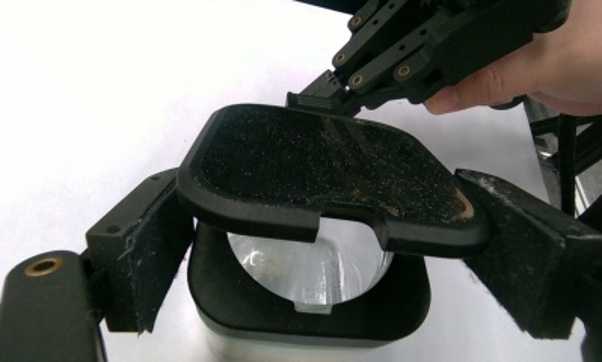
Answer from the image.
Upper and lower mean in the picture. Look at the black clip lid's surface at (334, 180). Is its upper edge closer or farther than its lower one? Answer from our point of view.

farther

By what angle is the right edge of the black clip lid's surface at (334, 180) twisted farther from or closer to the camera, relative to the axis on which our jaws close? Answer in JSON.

{"direction": "farther", "degrees": 8}

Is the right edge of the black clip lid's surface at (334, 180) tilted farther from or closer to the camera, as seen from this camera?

farther

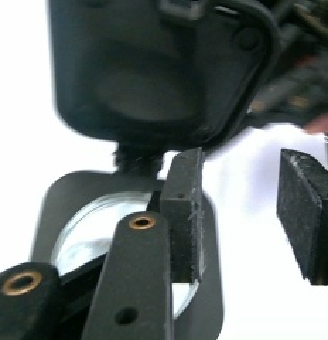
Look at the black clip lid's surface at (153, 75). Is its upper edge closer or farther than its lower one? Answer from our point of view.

closer

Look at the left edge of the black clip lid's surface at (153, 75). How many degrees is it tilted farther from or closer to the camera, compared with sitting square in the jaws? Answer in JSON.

{"direction": "closer", "degrees": 5}

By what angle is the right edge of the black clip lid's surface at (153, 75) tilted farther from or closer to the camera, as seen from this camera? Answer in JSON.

{"direction": "closer", "degrees": 3}

